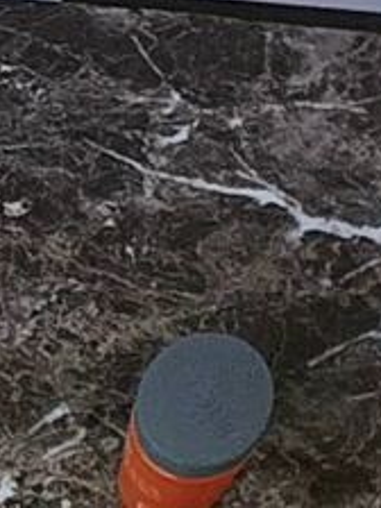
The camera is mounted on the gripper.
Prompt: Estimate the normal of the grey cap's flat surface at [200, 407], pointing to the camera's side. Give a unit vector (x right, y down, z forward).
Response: x=0.06, y=-0.52, z=-0.85

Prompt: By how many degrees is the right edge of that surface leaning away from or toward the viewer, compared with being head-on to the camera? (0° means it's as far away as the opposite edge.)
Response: 6 degrees away from the viewer.

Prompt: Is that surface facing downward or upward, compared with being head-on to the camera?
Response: Upward.

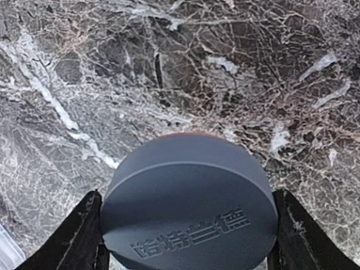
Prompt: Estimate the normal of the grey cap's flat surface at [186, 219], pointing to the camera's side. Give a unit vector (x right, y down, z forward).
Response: x=-0.04, y=0.39, z=-0.92

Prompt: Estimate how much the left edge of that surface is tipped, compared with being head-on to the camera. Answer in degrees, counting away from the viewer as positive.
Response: 2

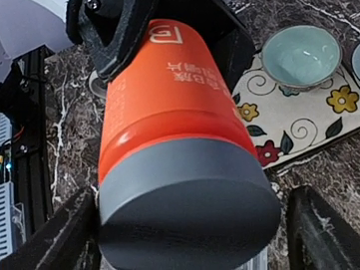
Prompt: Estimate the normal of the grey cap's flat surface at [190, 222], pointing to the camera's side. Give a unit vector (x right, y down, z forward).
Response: x=0.13, y=0.55, z=-0.83

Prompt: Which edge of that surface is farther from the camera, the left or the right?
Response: The right edge.

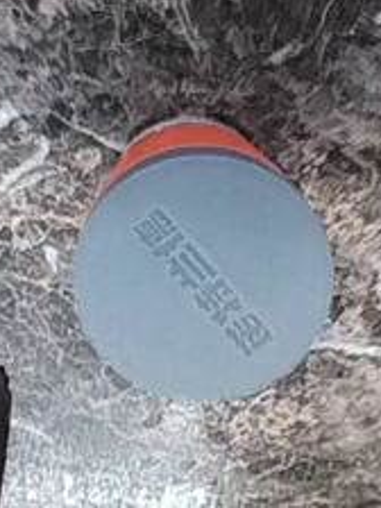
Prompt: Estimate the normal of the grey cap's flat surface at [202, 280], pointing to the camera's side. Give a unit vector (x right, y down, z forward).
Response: x=0.01, y=0.20, z=-0.98

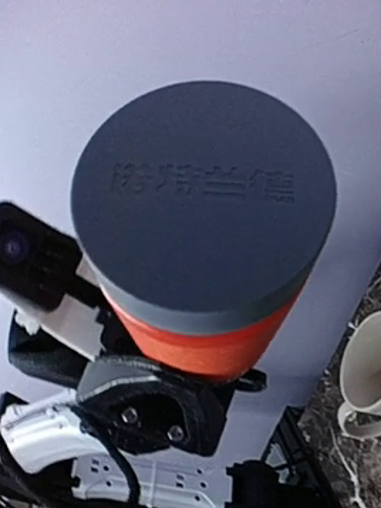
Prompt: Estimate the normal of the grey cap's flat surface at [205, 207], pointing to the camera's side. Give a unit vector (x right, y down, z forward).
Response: x=-0.06, y=-0.35, z=-0.93

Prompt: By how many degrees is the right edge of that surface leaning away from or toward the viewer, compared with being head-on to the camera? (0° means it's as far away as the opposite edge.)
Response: 2 degrees toward the viewer.

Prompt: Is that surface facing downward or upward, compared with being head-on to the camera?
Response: Upward.

